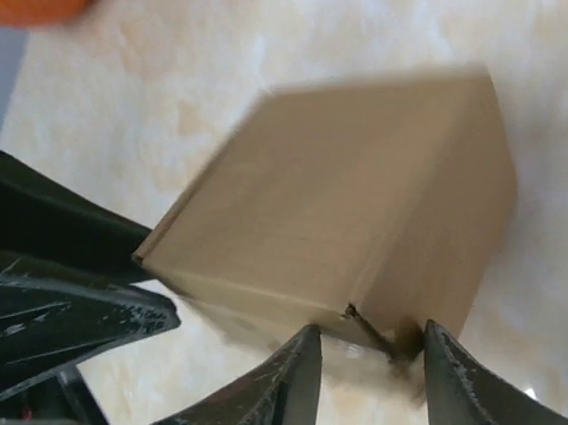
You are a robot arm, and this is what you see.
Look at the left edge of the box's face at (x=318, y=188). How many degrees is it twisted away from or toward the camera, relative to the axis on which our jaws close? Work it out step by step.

Normal (right, down, forward): (-0.56, -0.61, -0.57)
Line between the fingertips: (0.98, 0.00, -0.19)
Result: away from the camera by 26 deg

